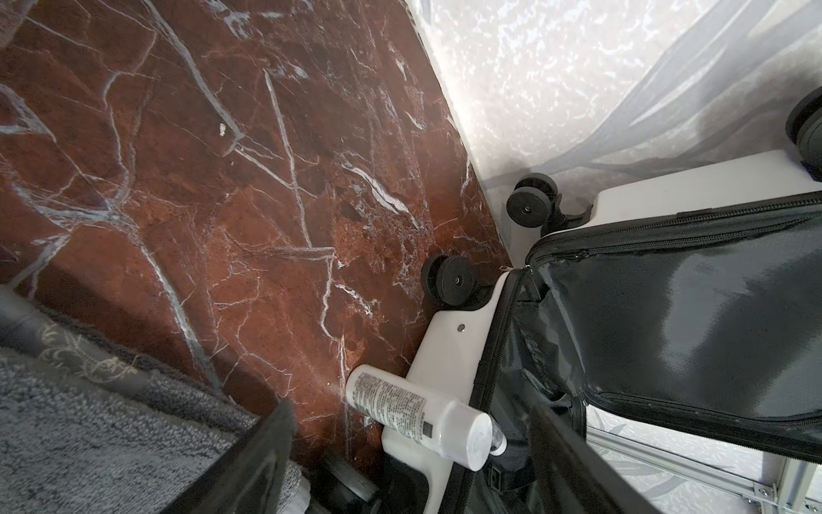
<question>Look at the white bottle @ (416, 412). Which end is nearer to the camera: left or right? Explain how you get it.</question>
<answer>Ends: right (490, 451); left (349, 377)
Axis, left to right (right, down, forward): [0.73, 0.01, -0.69]
Result: the right end</answer>
